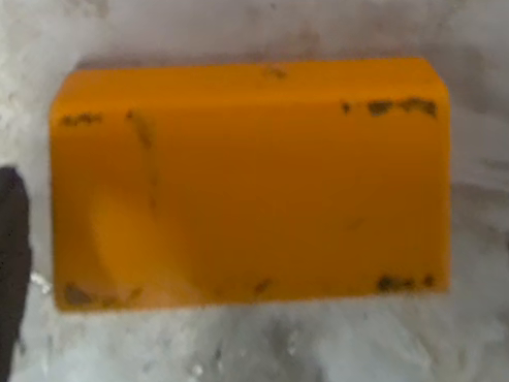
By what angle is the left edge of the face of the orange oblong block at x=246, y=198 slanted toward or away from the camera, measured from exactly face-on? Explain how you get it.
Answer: Normal (right, down, forward): x=0.05, y=0.48, z=-0.87
Result: Toward the camera by 3°.
